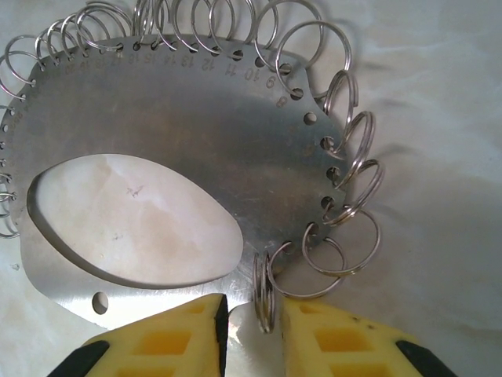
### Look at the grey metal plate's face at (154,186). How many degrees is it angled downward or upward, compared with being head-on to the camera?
7° upward.

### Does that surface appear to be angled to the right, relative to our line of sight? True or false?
False.

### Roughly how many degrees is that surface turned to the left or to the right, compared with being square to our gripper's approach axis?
26° to the left.

